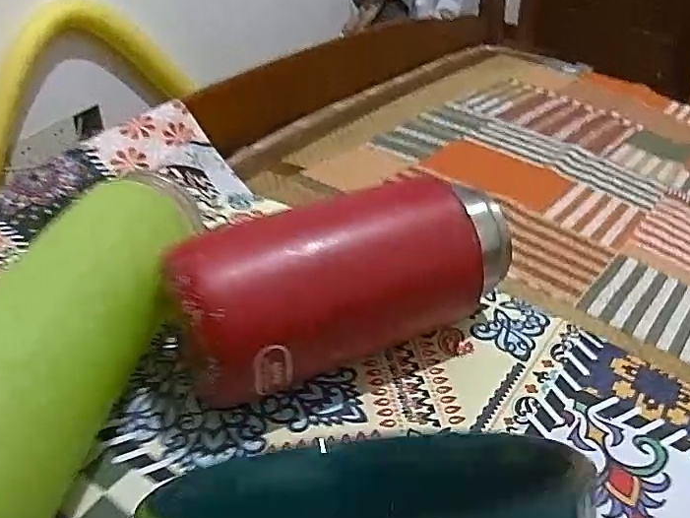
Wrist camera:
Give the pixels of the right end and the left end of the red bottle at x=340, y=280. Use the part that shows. x=508, y=227 and x=175, y=341
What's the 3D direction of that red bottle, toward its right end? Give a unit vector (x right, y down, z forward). [0.88, -0.29, 0.38]
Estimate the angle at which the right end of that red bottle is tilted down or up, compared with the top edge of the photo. 19° up
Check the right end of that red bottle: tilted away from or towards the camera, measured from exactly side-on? Away
